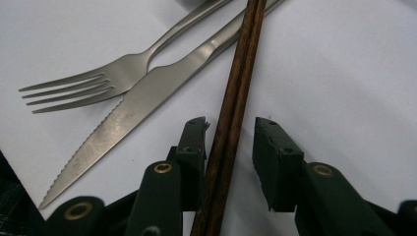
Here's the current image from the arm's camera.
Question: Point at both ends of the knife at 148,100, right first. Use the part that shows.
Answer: 246,15 and 30,202

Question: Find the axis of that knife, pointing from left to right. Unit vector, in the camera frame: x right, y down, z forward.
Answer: [0.73, -0.67, 0.13]

